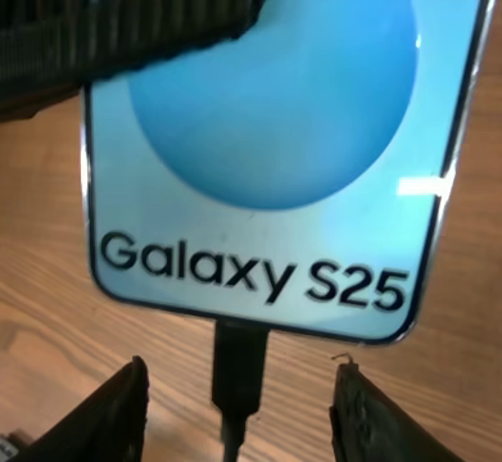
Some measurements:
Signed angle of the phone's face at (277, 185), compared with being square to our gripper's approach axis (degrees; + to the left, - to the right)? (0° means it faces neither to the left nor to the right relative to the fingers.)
10
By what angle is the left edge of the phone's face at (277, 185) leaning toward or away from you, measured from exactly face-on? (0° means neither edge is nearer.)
6 degrees away
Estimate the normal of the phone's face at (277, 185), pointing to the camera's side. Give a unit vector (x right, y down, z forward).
(-0.16, 0.23, -0.96)
